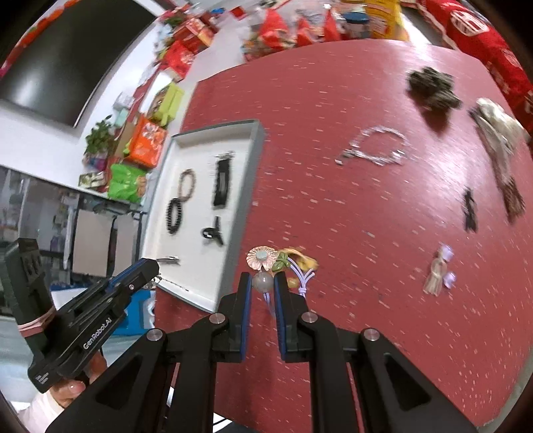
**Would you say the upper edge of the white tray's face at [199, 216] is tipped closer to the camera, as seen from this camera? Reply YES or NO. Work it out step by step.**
Normal (right, down, forward): x=-0.41, y=-0.20, z=-0.89
Result: NO

